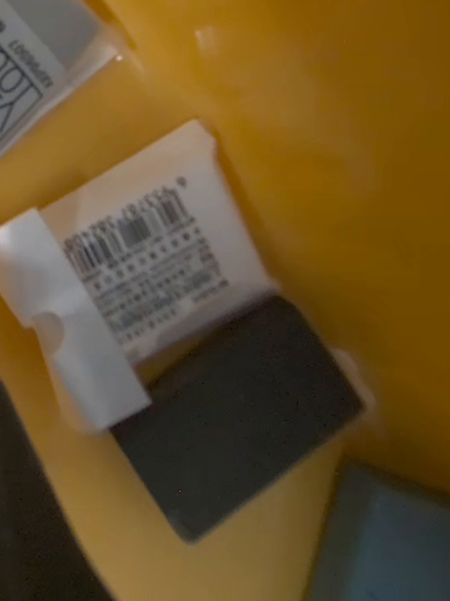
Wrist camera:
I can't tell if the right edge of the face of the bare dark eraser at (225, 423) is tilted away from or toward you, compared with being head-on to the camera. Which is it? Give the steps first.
Normal (right, down, forward): [0.42, 0.26, -0.87]
Result: Away from me
